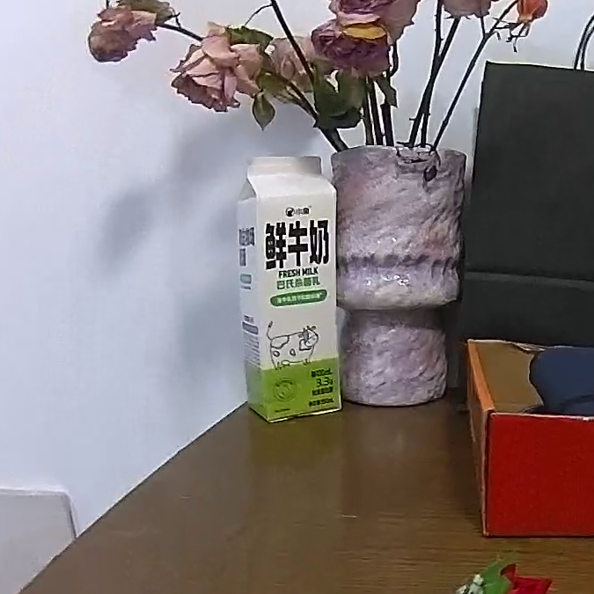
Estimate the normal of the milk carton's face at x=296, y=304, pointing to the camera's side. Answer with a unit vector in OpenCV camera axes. [0.31, 0.06, -0.95]
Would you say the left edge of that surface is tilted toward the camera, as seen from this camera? Yes.
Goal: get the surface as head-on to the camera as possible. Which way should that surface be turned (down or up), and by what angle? Turn it up by 5°.
